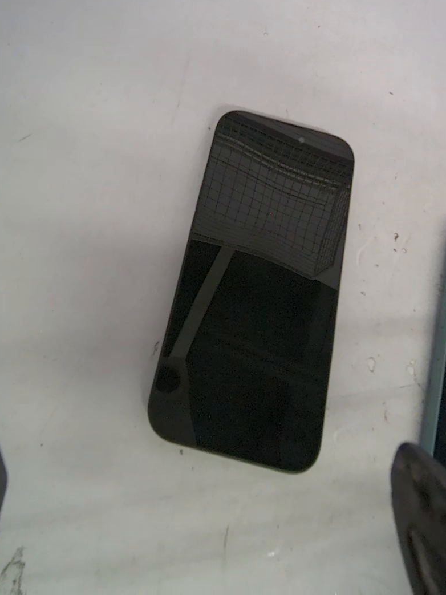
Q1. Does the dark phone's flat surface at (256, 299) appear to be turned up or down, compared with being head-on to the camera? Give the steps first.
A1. Normal (right, down, forward): [0.15, -0.19, -0.97]
Result: Up

